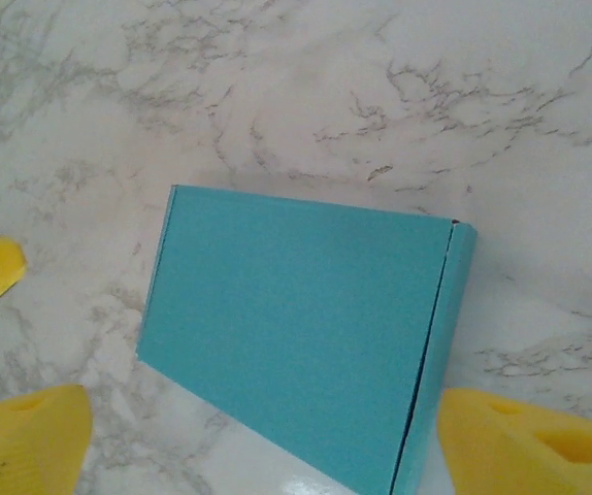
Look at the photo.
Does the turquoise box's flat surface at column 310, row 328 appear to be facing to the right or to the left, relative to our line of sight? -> to the left
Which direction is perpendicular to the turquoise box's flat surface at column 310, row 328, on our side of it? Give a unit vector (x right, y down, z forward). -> (-0.54, -0.12, -0.83)
